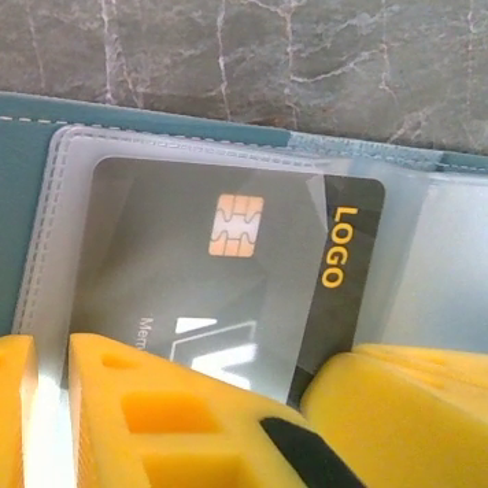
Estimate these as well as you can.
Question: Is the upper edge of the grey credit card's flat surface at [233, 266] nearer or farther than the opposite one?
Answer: Nearer

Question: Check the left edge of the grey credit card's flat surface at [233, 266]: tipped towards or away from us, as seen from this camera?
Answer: Towards

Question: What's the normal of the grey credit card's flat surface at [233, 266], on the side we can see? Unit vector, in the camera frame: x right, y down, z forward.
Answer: [0.51, 0.35, -0.78]

